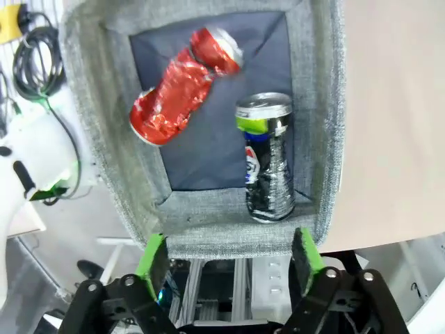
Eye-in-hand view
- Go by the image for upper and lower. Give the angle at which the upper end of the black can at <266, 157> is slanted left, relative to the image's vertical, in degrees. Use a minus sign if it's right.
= 3
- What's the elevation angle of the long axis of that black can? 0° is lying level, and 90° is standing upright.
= 3°
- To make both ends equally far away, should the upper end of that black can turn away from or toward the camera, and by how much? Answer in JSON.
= {"turn": "away", "degrees": 28}
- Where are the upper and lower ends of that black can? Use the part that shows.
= <261, 92> and <269, 222>
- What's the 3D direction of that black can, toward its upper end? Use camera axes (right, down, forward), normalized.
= x=-0.13, y=-0.88, z=-0.45
